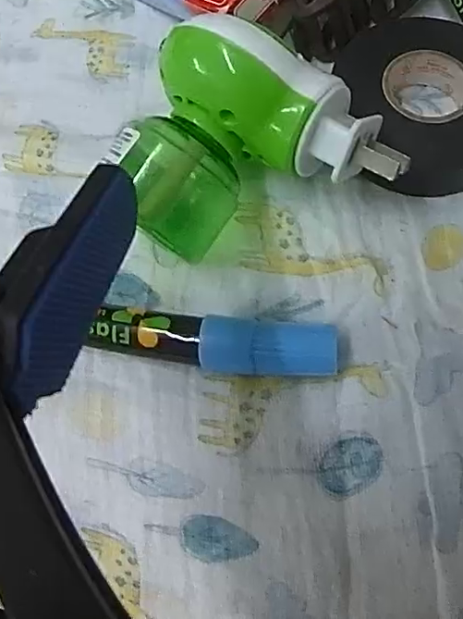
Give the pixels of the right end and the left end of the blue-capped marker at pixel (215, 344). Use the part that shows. (345, 353) and (87, 323)
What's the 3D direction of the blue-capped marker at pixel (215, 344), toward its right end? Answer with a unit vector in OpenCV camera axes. [0.98, 0.08, -0.17]
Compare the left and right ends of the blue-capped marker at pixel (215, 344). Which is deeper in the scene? the left end
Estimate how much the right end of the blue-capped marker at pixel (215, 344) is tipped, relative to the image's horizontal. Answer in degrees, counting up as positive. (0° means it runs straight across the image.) -7
